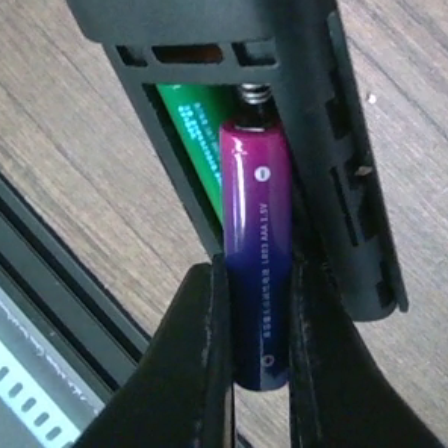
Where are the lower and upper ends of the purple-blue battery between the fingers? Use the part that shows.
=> (261, 390) and (256, 118)
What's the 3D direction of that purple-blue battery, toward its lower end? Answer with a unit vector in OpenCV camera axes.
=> [0.04, 0.90, 0.44]
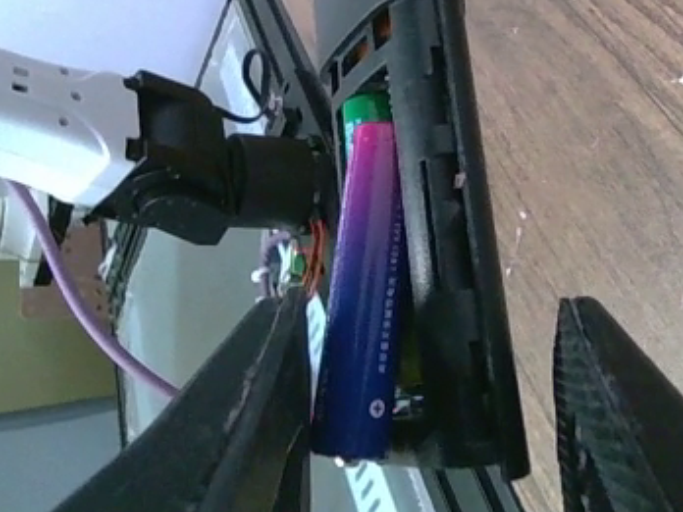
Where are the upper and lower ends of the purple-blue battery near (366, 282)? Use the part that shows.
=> (380, 121) and (351, 460)
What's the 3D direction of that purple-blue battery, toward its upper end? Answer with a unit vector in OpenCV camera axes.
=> [0.09, -0.98, 0.20]
